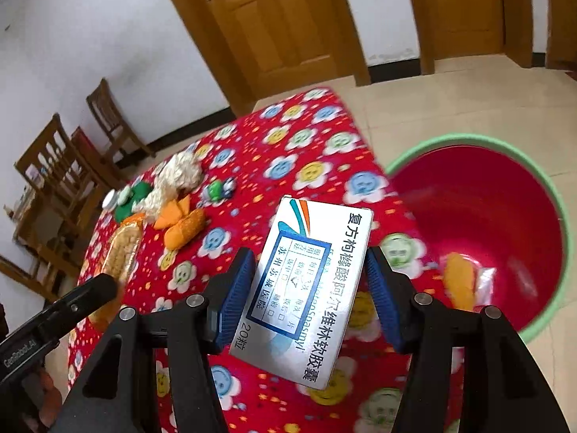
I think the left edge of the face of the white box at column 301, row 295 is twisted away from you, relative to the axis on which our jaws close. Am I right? Yep.
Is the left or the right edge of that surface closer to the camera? Right.
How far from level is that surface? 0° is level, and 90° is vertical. 13°.
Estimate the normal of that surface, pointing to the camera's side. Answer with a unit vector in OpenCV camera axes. [-0.30, -0.39, -0.87]
